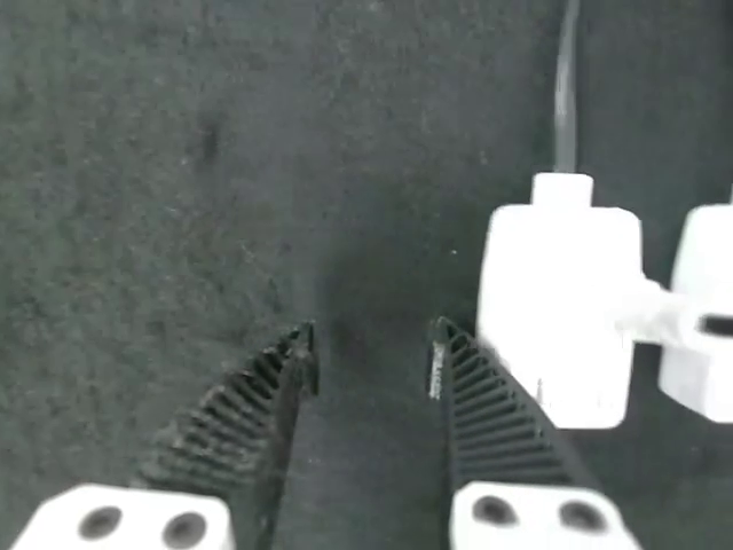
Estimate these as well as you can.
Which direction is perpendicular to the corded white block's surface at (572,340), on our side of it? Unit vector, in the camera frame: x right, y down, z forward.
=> [0.04, 0.19, -0.98]
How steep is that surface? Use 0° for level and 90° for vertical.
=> 2°
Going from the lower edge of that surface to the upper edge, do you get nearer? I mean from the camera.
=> Yes
